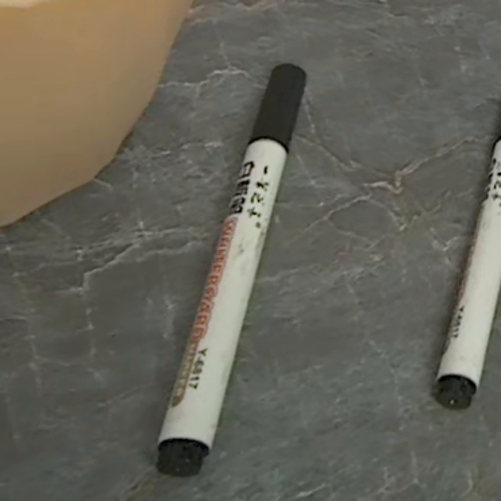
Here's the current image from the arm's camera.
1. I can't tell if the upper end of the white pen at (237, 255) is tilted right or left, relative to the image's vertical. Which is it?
Right
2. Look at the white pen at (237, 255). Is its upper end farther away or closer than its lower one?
Farther away
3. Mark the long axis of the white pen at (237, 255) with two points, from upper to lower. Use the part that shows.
(291, 64) and (175, 475)
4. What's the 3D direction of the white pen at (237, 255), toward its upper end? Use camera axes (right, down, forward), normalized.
x=0.19, y=-0.84, z=0.50
